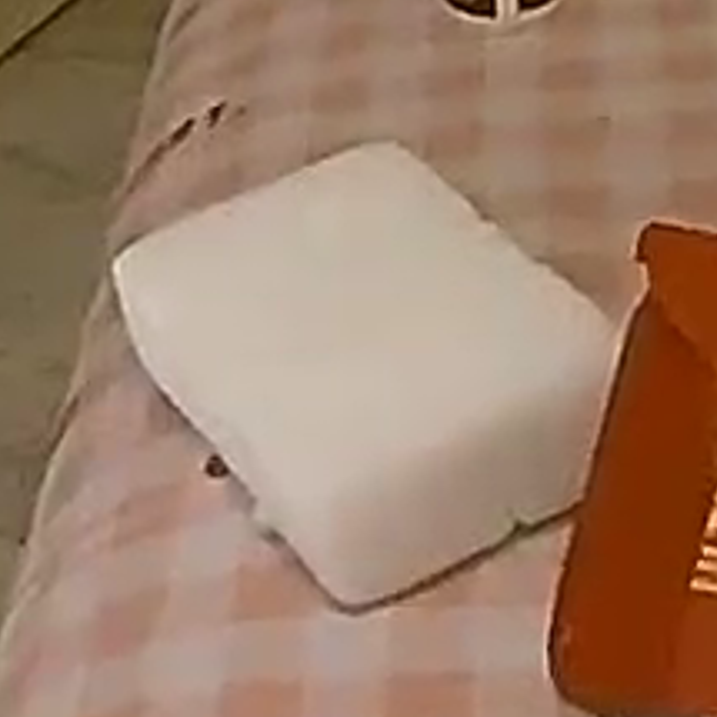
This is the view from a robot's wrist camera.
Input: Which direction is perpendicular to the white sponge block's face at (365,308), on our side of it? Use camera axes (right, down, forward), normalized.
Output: x=-0.20, y=-0.75, z=-0.63
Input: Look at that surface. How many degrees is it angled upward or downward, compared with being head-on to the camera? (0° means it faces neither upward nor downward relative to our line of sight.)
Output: 52° up.
